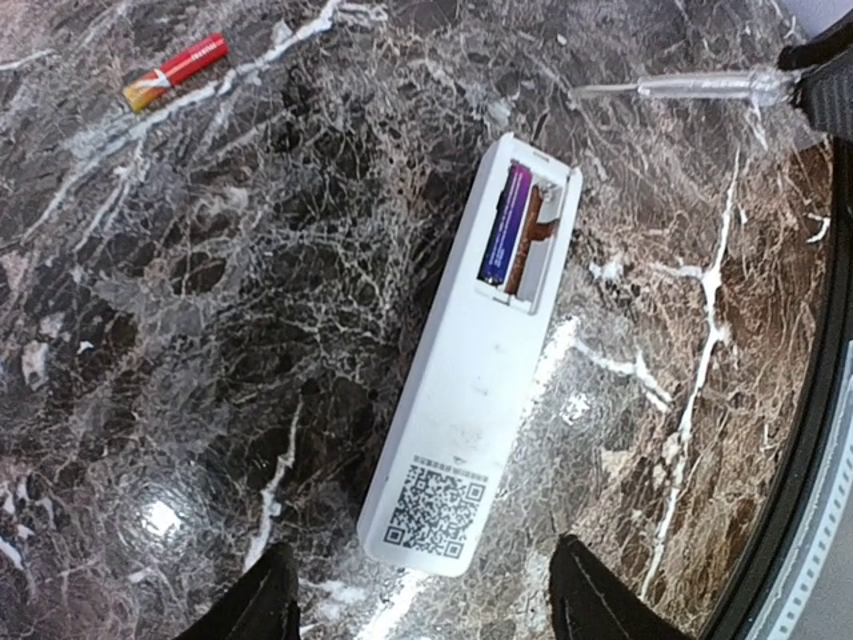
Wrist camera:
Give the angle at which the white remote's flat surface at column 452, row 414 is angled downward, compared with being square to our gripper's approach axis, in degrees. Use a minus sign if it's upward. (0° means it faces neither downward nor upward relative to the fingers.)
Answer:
-30
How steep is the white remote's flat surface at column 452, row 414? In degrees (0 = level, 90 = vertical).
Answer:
0°
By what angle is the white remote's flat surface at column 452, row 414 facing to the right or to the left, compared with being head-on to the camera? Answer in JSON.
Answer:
{"direction": "right", "degrees": 19}
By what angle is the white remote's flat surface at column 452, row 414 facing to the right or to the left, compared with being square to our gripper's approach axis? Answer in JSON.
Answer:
{"direction": "right", "degrees": 17}
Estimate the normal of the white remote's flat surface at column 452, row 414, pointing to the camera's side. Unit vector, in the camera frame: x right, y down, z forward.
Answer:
[0.26, -0.11, -0.96]
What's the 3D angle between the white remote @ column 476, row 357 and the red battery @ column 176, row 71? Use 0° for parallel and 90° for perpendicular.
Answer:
28°
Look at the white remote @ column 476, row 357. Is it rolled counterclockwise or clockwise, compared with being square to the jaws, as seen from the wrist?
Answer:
CW
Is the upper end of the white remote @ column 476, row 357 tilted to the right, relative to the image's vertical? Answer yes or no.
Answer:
Yes
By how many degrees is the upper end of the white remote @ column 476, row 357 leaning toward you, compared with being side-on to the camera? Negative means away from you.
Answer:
-13
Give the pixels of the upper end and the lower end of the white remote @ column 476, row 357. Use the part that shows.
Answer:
column 544, row 143 and column 397, row 568
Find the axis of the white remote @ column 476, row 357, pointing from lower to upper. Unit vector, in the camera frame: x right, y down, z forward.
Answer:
[0.34, -0.92, 0.21]
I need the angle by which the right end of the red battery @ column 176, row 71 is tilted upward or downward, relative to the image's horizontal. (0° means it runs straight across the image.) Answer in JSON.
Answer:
{"direction": "up", "degrees": 33}
